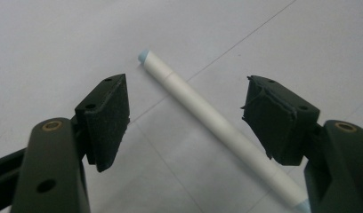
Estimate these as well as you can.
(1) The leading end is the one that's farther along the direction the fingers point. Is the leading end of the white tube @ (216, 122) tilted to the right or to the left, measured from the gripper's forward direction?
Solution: To the left
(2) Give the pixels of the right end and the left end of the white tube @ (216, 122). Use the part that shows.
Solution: (311, 210) and (141, 53)
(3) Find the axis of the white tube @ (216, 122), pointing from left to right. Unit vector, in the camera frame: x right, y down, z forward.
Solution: x=0.72, y=0.68, z=-0.16
